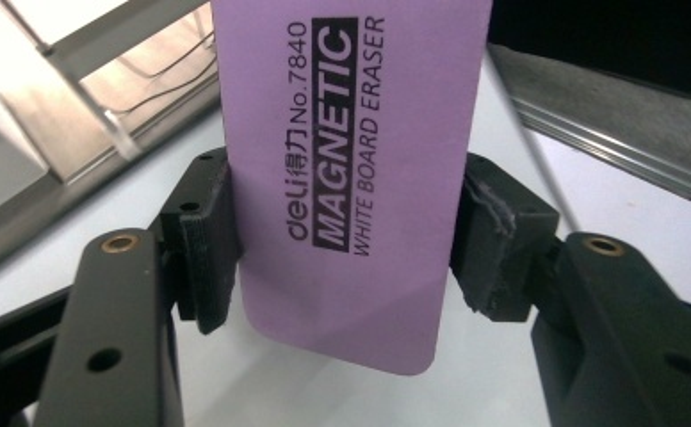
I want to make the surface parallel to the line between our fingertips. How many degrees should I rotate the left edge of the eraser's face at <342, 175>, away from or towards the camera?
turn it towards the camera by 16 degrees
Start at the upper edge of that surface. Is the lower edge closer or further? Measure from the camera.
further
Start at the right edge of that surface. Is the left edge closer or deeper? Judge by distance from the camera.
deeper
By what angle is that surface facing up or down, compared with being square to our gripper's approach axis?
down by 7 degrees
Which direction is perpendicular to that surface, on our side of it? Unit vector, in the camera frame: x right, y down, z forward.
[-0.19, 0.40, -0.90]
